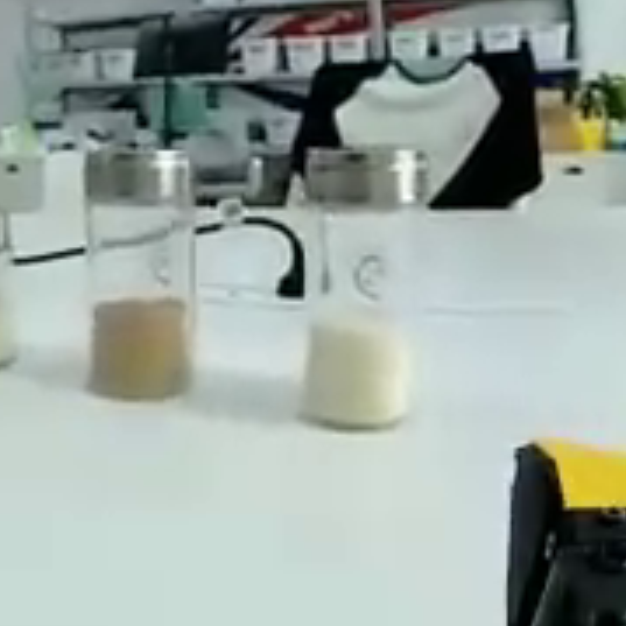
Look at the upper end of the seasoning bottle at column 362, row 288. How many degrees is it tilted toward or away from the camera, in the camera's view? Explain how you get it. Ends: upper column 371, row 149; lower column 346, row 427
Axis, lower to upper (right, down, forward): x=0.07, y=-0.96, z=-0.28
Result: Toward the camera by 15°
